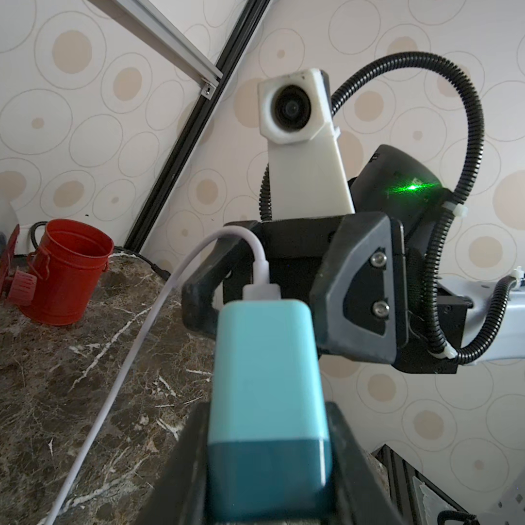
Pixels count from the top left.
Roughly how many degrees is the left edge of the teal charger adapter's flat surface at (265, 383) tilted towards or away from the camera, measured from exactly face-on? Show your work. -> Normal (right, down, forward): [0.02, -0.65, -0.76]
Result: 2 degrees towards
